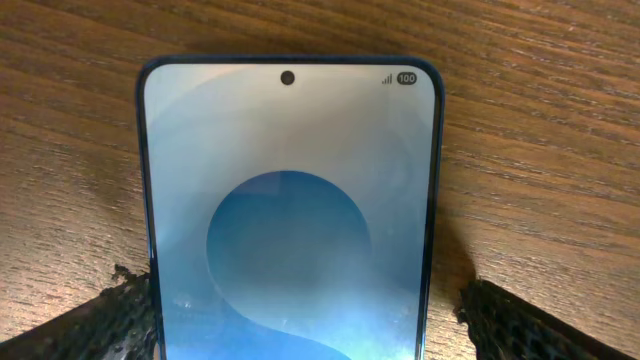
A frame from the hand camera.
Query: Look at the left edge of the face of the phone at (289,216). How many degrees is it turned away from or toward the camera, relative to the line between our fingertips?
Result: 0 degrees
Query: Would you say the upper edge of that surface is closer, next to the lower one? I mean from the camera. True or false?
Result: true
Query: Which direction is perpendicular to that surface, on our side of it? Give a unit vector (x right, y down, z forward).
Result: [0.00, 0.20, -0.98]
